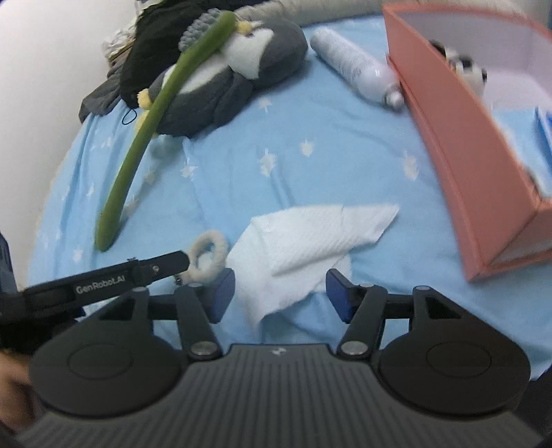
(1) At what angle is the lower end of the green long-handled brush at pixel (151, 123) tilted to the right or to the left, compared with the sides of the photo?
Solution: Left by 28°
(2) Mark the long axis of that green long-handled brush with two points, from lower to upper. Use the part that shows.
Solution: (100, 250) and (228, 10)
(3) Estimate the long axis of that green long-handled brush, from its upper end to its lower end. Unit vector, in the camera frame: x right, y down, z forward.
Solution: (-0.44, 0.90, 0.05)
